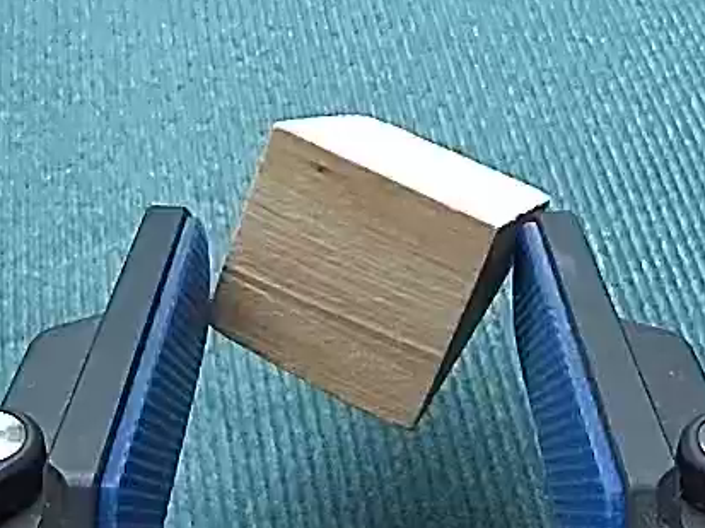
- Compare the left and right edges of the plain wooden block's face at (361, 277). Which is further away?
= left
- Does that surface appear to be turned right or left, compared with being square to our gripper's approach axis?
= left
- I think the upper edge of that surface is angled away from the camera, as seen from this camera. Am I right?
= no
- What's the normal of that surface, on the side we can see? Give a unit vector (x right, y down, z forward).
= (-0.39, 0.22, -0.89)
